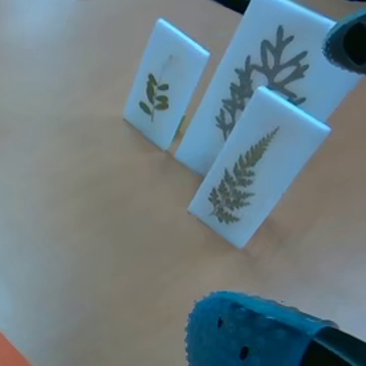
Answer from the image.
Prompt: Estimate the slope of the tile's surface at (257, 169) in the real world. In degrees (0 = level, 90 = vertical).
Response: 82 degrees

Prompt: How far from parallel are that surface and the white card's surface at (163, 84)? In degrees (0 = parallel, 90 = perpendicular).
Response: 3 degrees

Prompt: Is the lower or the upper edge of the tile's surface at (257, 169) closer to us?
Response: The upper edge

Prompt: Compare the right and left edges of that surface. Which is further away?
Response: The left edge

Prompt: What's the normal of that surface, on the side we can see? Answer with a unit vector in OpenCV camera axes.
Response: [-0.57, 0.22, -0.79]

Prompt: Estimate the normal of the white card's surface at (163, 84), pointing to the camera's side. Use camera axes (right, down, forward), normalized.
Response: [-0.60, 0.18, -0.78]

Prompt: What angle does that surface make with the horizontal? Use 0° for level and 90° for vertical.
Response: 81 degrees

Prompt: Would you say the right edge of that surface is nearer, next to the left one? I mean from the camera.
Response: Yep

